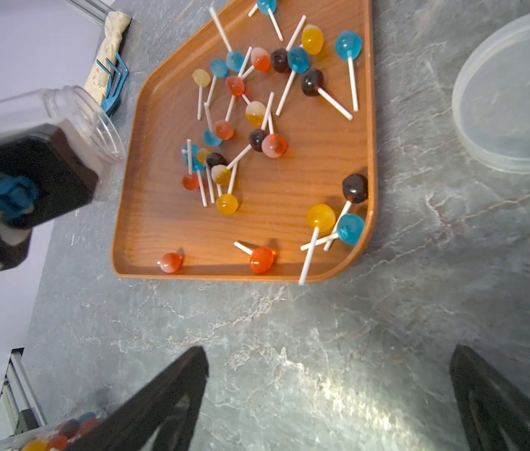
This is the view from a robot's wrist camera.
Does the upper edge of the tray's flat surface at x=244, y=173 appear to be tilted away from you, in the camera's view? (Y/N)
Y
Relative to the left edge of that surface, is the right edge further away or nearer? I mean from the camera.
nearer
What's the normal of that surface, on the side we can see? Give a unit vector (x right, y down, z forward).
x=-0.72, y=-0.16, z=-0.68
